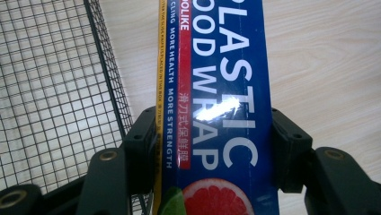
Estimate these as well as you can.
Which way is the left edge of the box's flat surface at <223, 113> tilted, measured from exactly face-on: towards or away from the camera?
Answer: Towards
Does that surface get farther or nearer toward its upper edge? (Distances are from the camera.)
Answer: Farther
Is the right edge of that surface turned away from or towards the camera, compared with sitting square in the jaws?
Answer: Away
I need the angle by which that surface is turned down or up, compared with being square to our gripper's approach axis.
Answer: 29° up
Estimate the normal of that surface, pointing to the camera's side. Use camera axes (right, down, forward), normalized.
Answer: (0.17, -0.20, -0.97)
